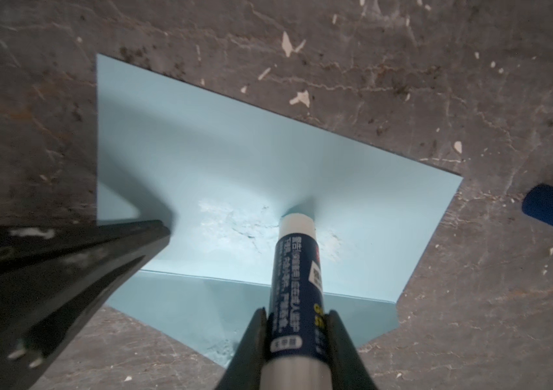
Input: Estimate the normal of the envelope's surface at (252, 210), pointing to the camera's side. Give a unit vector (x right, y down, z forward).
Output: x=0.07, y=0.37, z=-0.93
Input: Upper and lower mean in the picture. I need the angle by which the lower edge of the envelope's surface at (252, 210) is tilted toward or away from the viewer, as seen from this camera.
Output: 25 degrees away from the viewer
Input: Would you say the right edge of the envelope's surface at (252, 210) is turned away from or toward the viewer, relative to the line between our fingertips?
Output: away from the viewer
